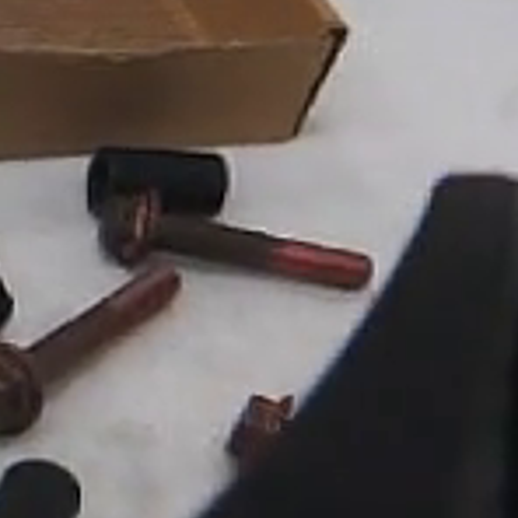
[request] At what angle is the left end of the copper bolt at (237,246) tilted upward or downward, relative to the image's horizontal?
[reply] upward by 12°
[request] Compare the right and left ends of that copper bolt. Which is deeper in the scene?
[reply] the right end
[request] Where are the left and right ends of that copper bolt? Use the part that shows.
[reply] (100,217) and (371,275)
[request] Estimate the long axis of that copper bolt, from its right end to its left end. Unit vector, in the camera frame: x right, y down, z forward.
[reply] [-0.91, -0.21, -0.36]
